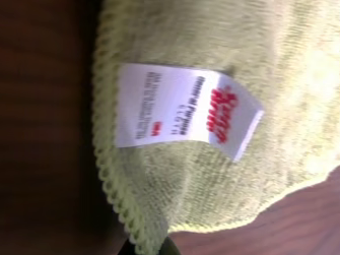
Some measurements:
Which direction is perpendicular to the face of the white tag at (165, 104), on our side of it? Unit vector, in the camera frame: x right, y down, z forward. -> x=0.66, y=0.34, z=-0.67
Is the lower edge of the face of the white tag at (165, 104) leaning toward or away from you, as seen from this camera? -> Away.
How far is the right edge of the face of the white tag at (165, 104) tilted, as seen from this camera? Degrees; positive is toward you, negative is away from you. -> -43
